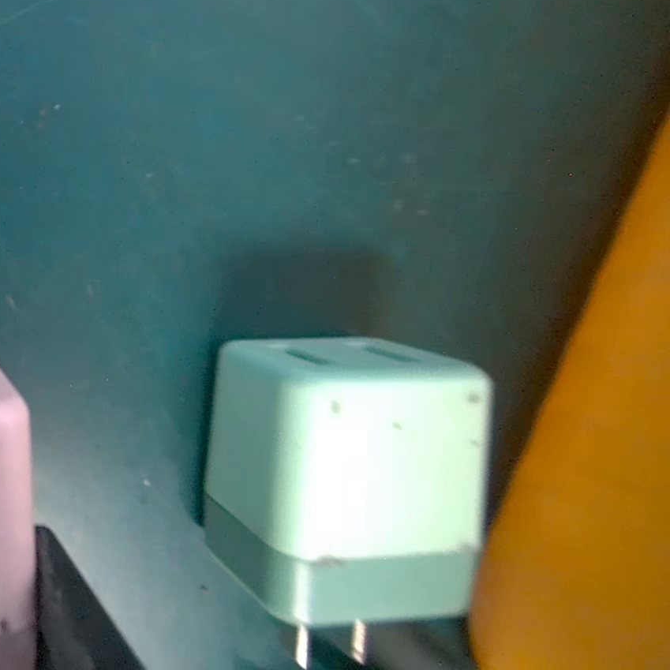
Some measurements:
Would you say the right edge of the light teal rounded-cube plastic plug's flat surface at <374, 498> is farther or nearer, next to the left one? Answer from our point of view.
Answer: farther
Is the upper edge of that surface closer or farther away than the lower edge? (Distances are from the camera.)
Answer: closer
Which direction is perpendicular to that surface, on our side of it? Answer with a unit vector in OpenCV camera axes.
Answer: [0.68, 0.23, -0.70]
